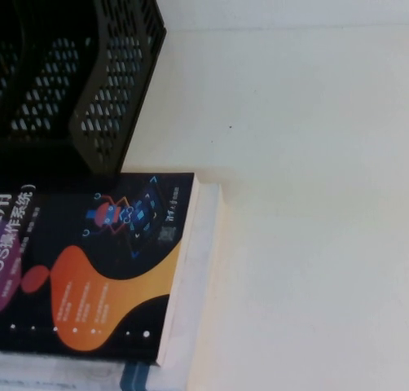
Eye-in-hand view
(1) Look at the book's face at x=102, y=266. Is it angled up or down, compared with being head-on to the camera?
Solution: Up
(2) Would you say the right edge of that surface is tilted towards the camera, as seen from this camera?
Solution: Yep
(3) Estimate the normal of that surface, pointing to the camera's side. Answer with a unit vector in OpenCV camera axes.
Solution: x=-0.19, y=-0.53, z=-0.82
